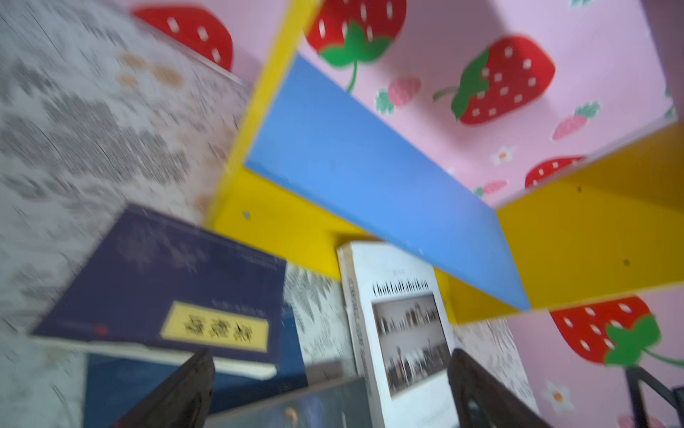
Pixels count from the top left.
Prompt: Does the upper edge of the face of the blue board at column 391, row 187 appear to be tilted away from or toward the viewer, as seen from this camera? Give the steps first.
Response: Normal (right, down, forward): x=0.59, y=-0.45, z=-0.67
Result: Away from the viewer

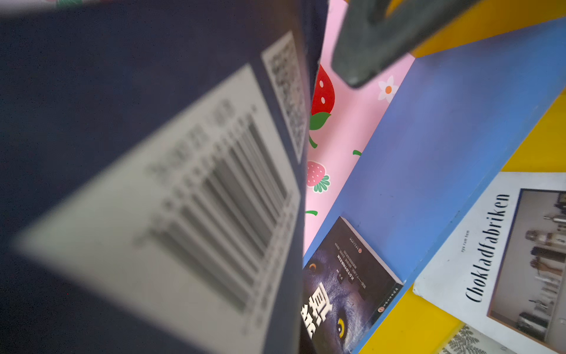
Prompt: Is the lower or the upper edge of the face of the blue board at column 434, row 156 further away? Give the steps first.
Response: Normal (right, down, forward): x=-0.87, y=-0.39, z=-0.31
Result: The upper edge

